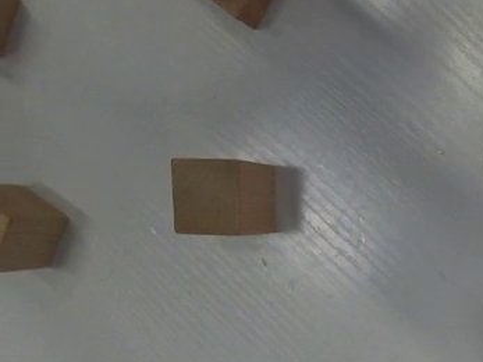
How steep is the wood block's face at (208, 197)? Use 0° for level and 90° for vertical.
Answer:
1°
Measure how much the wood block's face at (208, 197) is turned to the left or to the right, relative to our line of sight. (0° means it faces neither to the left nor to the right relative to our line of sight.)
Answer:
33° left
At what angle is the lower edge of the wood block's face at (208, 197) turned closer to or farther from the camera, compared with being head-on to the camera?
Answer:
1° closer
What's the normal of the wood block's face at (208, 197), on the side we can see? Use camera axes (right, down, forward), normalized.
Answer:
(-0.50, -0.04, -0.87)
